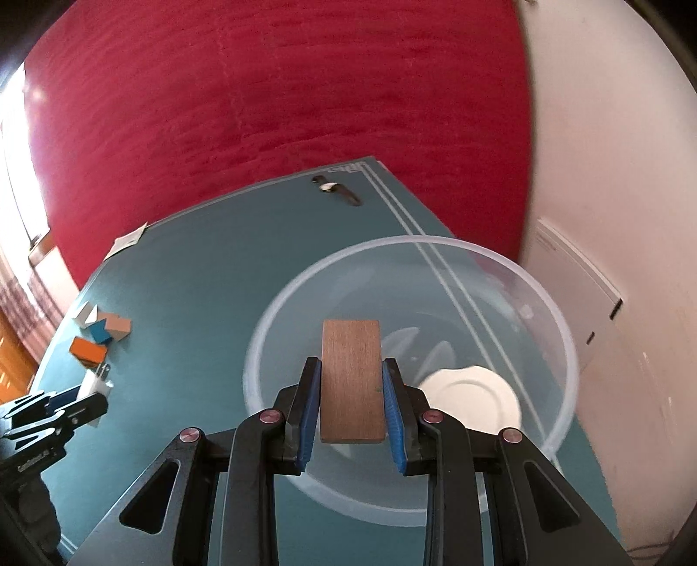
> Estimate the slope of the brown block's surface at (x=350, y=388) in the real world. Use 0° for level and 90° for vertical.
12°
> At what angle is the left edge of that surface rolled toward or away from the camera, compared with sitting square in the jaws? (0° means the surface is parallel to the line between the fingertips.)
4° away from the camera
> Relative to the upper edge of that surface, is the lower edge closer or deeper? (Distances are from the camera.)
closer
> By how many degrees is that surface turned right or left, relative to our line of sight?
3° left
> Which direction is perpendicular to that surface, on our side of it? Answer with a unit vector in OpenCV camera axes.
(-0.06, -0.62, -0.78)
